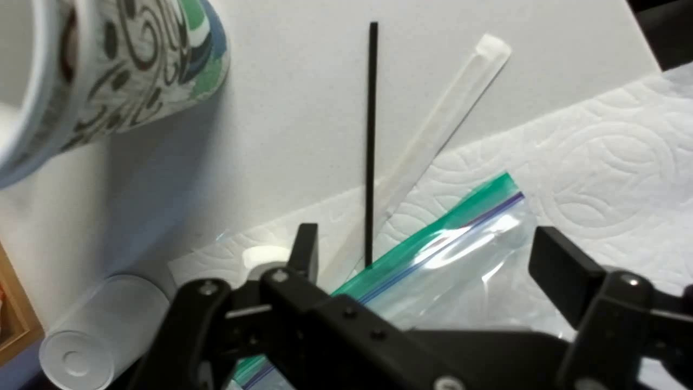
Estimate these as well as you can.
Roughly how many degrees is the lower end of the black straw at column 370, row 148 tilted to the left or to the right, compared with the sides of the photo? To the left by 1 degree
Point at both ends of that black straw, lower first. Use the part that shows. column 368, row 266 and column 373, row 21
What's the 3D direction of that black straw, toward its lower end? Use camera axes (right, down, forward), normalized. [-0.01, 0.97, 0.24]
